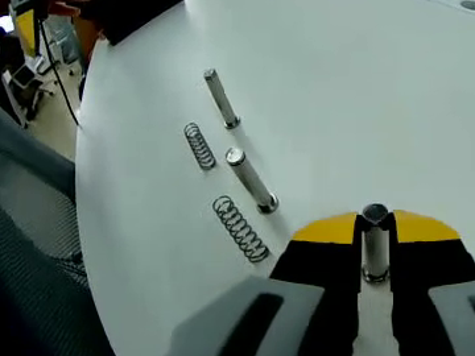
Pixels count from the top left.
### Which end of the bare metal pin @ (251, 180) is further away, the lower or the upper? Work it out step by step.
Ends: upper (229, 148); lower (273, 210)
Axis, lower to upper (right, down, forward): (-0.40, -0.53, -0.75)
Result: lower

